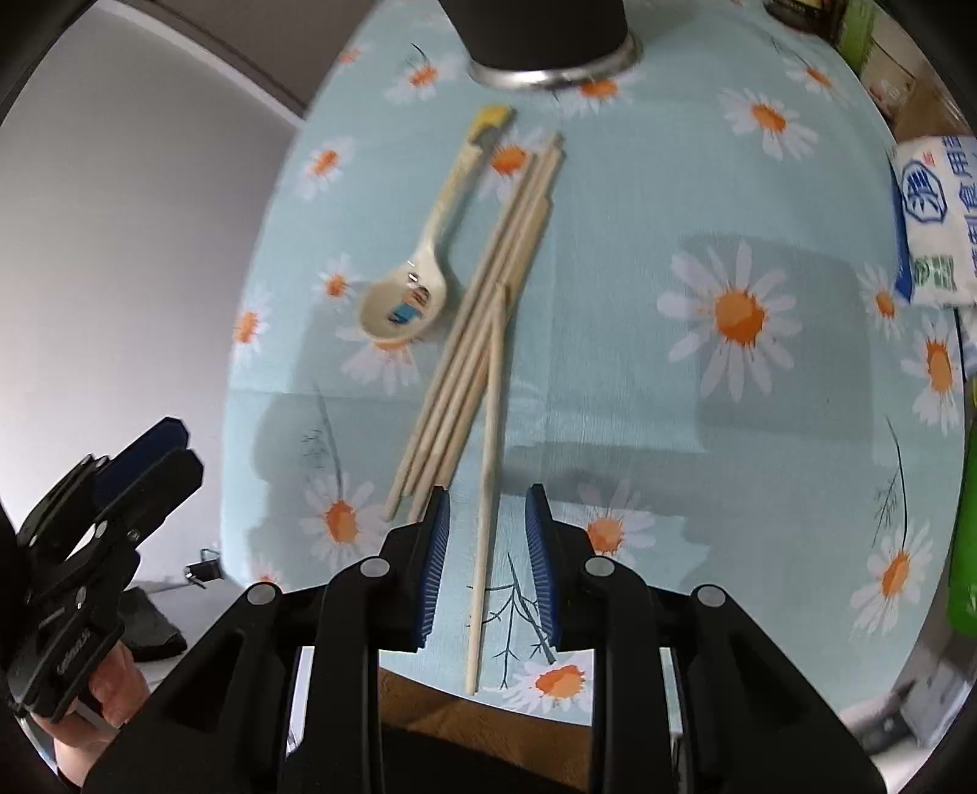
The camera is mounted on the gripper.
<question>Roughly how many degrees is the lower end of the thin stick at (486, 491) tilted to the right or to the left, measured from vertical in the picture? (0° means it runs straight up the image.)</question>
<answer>left by 4°</answer>
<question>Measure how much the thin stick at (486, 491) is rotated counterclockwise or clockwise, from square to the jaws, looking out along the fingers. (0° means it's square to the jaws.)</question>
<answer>CW by 4°</answer>
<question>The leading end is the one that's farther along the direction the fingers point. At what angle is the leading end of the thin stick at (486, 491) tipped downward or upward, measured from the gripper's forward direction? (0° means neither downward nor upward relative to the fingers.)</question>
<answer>up by 72°</answer>
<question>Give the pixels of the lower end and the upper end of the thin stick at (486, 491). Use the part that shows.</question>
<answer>(470, 694) and (501, 285)</answer>
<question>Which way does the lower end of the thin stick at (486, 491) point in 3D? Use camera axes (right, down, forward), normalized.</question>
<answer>(-0.07, 0.99, -0.07)</answer>
